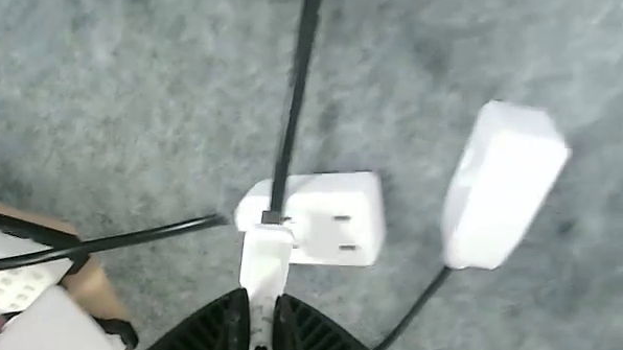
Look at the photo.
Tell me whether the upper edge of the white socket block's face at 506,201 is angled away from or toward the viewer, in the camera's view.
Toward.
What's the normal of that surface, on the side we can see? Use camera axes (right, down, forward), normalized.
x=-0.19, y=0.46, z=-0.87
